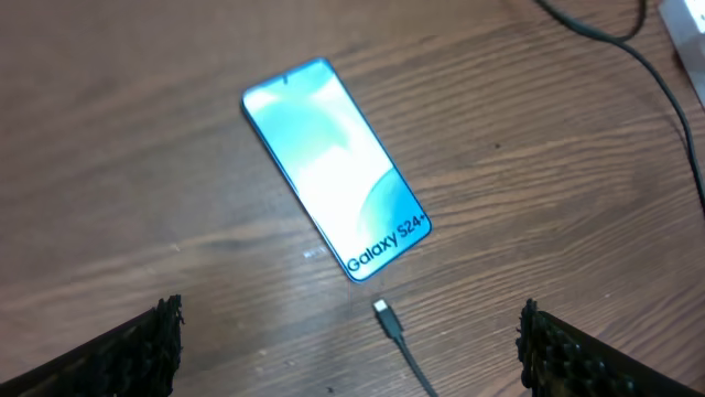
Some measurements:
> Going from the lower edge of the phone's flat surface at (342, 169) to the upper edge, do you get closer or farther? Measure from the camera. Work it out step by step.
Normal (right, down, forward): [0.22, -0.17, -0.96]
Result: Farther.
